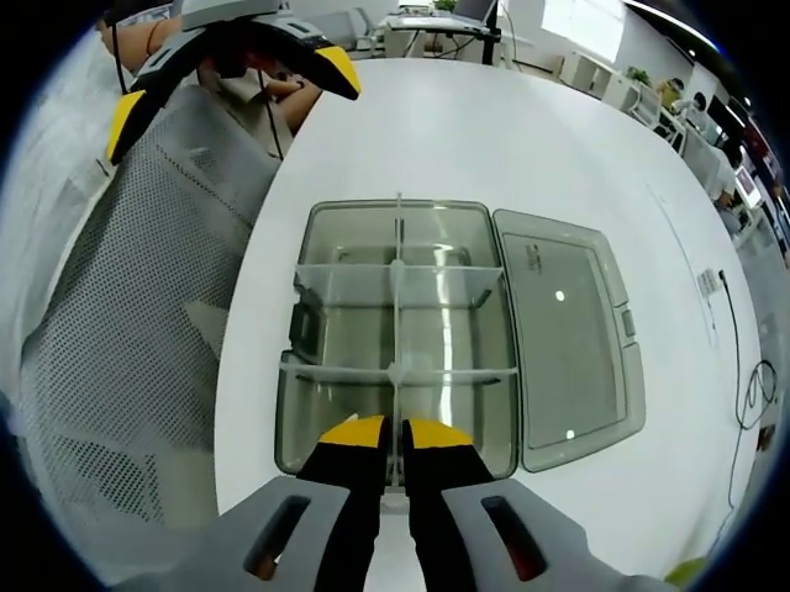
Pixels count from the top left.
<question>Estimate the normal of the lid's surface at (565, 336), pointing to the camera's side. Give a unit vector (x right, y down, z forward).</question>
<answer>(0.04, -0.40, -0.92)</answer>
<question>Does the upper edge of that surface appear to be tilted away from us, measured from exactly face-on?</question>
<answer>yes</answer>
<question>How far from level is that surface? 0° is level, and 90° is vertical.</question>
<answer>4 deg</answer>
